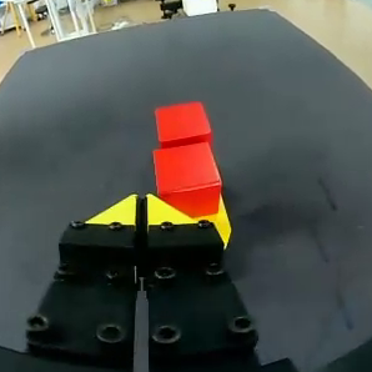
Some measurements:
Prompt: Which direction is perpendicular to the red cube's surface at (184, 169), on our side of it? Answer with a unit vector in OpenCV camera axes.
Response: x=-0.06, y=-0.57, z=-0.82

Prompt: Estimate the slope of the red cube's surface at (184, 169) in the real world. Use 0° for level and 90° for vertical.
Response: 1°

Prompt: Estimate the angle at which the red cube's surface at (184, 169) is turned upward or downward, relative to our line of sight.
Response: 38° up

